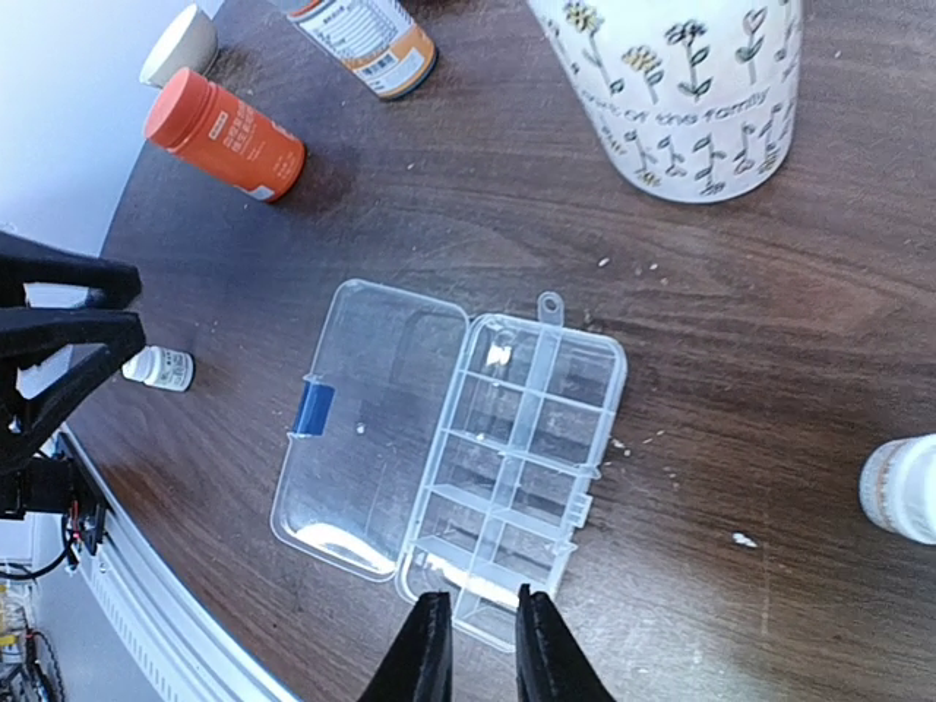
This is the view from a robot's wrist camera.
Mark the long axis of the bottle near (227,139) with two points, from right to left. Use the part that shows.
(295,181) and (158,97)

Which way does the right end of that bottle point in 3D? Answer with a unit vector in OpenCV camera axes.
(0.49, 0.23, 0.84)

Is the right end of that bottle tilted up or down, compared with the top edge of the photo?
down

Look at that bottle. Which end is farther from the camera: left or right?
right

